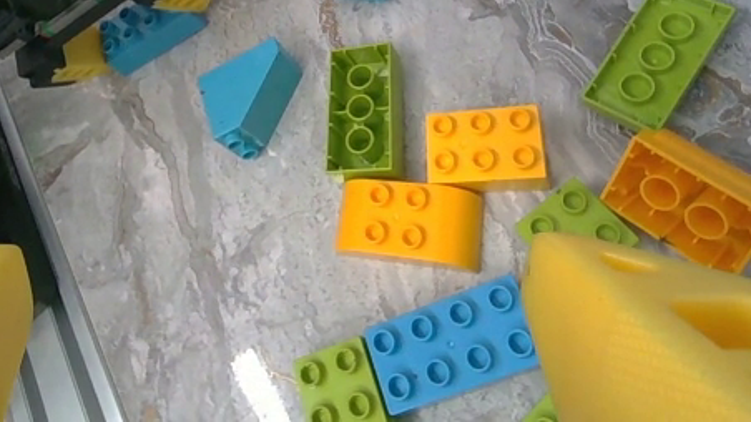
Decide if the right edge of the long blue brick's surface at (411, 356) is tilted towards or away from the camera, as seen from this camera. Towards
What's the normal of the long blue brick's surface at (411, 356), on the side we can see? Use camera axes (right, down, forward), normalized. [-0.30, -0.24, -0.92]
